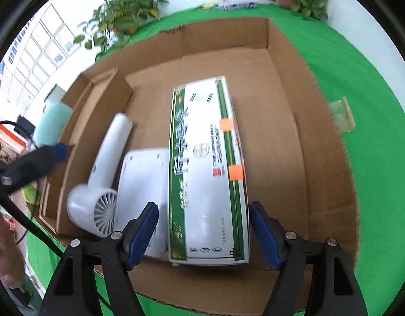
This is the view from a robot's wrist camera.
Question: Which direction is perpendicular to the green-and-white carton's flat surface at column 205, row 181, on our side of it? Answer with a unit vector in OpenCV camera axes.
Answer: (-0.29, -0.34, -0.89)

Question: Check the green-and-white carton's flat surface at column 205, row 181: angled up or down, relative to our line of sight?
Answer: up

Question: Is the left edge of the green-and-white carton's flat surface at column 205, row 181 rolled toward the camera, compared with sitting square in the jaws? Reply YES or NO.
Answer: NO

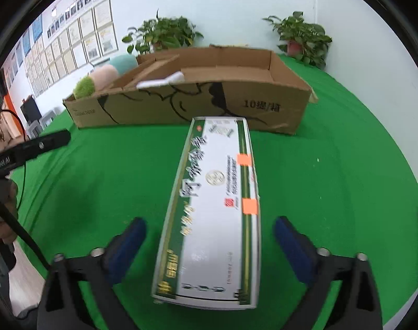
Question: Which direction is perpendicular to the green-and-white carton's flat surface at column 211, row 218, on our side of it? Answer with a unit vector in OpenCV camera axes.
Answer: (-0.05, -0.67, -0.74)

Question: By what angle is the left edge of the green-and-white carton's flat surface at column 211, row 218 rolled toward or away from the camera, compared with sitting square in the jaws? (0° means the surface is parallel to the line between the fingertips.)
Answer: away by 3°

